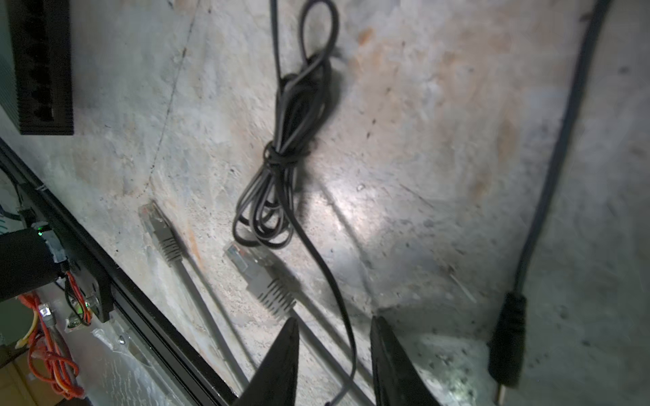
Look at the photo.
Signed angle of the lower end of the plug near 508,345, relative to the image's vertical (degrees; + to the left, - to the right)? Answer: 9
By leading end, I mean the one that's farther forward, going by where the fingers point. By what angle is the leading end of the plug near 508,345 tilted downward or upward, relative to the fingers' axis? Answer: 72 deg up
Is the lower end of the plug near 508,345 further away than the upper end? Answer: yes
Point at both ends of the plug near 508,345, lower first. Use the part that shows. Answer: 499,405 and 516,292
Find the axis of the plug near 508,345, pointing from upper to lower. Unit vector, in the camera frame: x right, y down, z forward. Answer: x=-0.02, y=0.98, z=0.17
